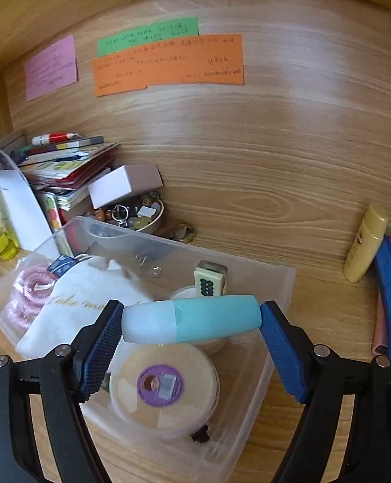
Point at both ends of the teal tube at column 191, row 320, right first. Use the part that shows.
column 261, row 311 and column 121, row 325
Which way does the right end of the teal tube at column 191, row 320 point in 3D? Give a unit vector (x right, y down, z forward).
[0.98, -0.06, 0.17]
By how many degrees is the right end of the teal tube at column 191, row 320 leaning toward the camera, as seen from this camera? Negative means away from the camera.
-8
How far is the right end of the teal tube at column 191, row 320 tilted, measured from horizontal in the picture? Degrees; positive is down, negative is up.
-6
